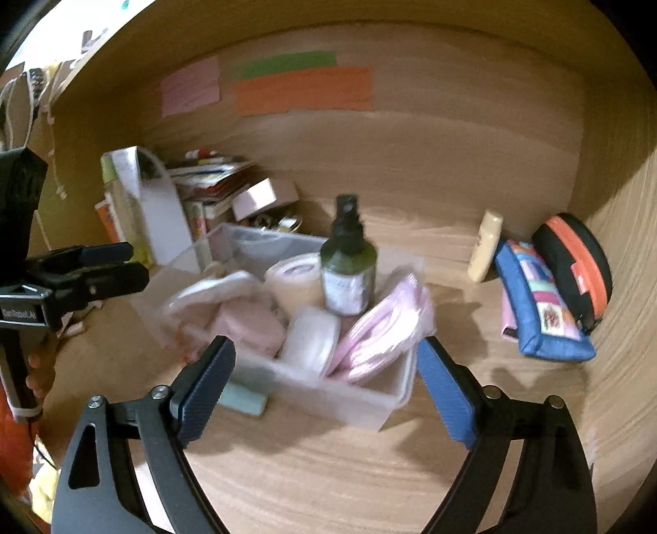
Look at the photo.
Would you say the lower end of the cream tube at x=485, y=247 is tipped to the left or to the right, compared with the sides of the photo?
to the left

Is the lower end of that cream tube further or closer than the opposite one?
further

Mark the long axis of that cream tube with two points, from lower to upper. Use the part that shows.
x=475, y=282 and x=493, y=211

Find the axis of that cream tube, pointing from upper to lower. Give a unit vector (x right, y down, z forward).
(0.07, 0.83, 0.55)

